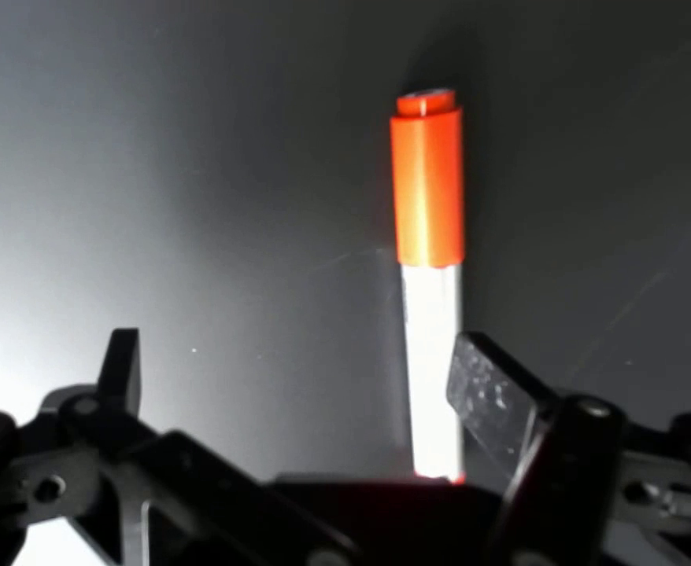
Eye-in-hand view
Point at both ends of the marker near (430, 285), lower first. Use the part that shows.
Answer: (430, 479) and (430, 90)
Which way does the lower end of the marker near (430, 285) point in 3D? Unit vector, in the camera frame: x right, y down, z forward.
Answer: [0.06, 0.89, 0.45]
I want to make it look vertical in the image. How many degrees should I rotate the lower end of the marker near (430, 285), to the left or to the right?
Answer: 0°
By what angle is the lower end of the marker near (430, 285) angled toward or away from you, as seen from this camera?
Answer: 30° away
